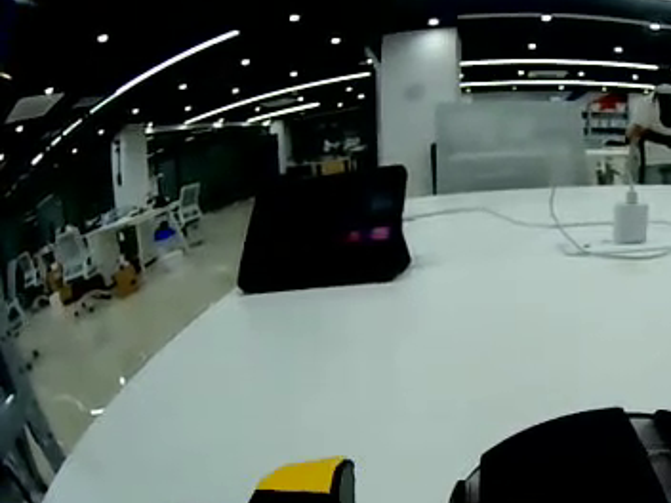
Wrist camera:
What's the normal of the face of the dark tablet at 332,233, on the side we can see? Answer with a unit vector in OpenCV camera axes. x=-0.38, y=-0.27, z=-0.89
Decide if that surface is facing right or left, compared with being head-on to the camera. Left.
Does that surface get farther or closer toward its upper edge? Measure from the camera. Farther.
